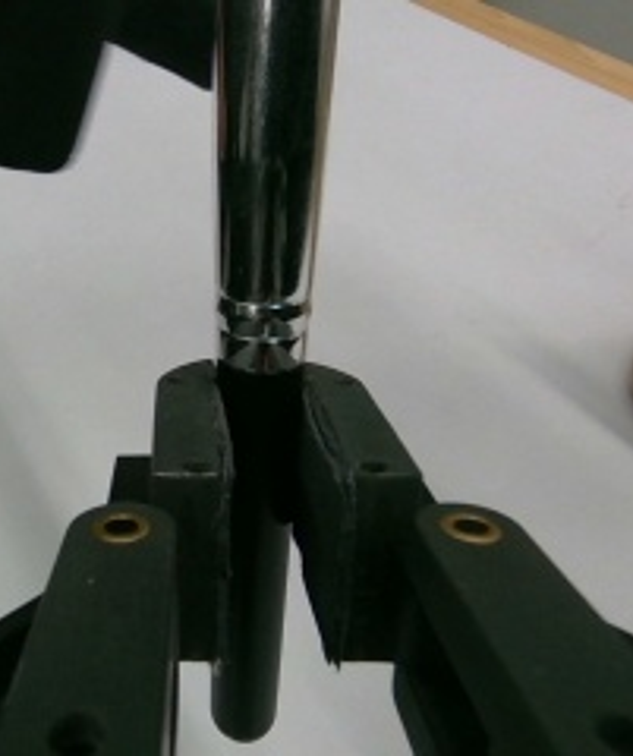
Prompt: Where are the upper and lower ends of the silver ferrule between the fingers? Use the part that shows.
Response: (278, 0) and (257, 372)

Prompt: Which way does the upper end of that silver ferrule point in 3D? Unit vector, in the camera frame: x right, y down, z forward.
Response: x=0.09, y=-0.91, z=-0.42

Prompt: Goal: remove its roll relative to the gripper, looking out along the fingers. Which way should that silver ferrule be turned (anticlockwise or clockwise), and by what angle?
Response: 0°.

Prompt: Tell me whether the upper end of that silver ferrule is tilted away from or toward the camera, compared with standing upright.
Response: Away from the camera.

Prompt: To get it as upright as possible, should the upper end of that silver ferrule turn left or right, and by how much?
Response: Turn it 3° right.

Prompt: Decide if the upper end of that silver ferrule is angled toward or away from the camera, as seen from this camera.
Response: Toward the camera.

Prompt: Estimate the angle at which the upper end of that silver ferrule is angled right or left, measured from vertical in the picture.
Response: 3° right.

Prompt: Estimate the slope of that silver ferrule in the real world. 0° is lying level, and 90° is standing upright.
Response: 67°.

